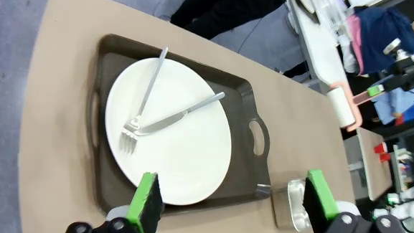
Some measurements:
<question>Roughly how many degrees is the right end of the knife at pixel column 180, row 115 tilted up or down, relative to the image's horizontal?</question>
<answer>Up by 27°.</answer>
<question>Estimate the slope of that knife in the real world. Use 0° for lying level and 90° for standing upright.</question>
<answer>5°.</answer>
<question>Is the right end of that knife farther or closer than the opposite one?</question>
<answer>Farther.</answer>
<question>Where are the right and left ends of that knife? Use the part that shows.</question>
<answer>column 224, row 93 and column 136, row 137</answer>
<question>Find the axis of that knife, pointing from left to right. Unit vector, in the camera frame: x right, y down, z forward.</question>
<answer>x=0.65, y=-0.36, z=0.67</answer>
